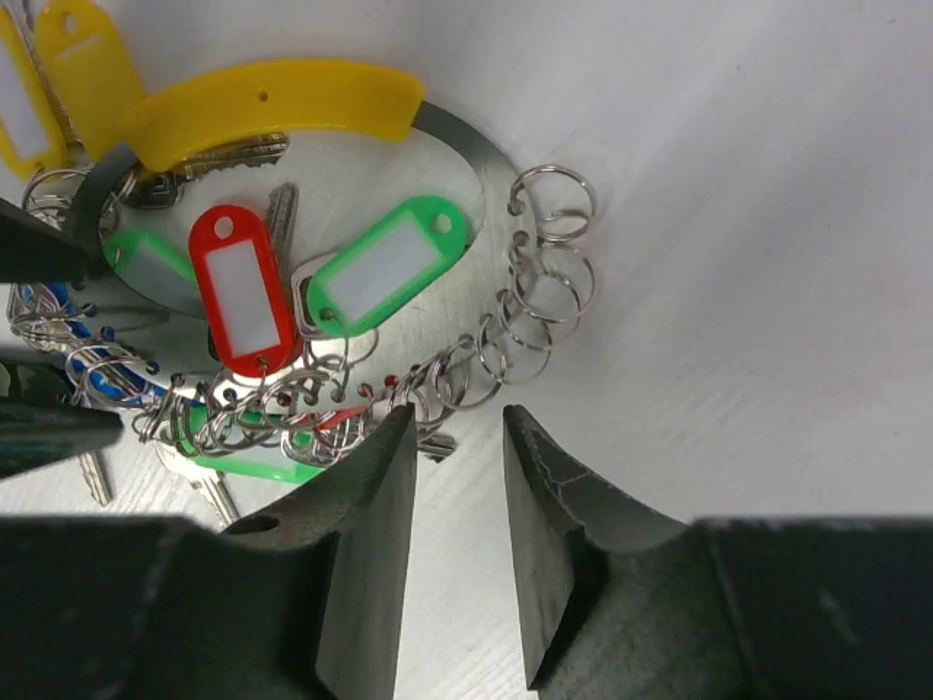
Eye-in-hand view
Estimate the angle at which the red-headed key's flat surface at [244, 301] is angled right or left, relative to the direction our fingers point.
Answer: 0 degrees.
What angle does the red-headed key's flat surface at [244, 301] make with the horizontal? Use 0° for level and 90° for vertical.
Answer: 14 degrees.
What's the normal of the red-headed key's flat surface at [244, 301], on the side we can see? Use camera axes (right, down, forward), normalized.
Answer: [0.01, 0.09, -1.00]
